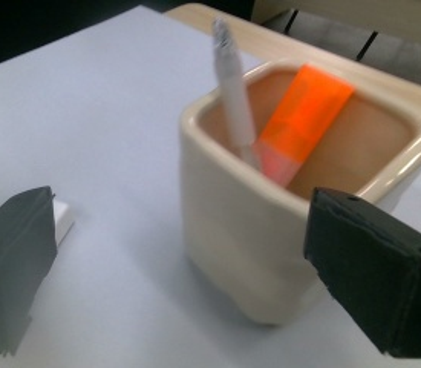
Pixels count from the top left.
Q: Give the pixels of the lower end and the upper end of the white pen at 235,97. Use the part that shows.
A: 249,169 and 218,18
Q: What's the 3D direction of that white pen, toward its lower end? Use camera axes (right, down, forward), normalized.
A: (0.22, 0.92, 0.33)
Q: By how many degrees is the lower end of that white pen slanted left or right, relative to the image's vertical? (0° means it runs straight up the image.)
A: right by 12°
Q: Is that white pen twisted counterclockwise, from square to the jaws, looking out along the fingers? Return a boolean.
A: true
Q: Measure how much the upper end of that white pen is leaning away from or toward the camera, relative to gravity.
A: away from the camera by 28°
